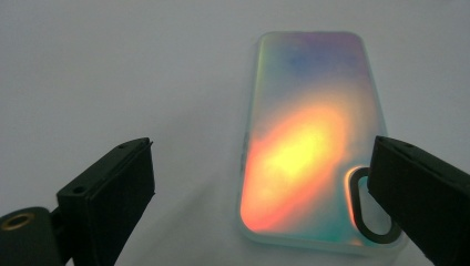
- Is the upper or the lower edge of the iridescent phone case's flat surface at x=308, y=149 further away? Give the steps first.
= Normal (right, down, forward): x=-0.06, y=-0.53, z=-0.85
Result: upper
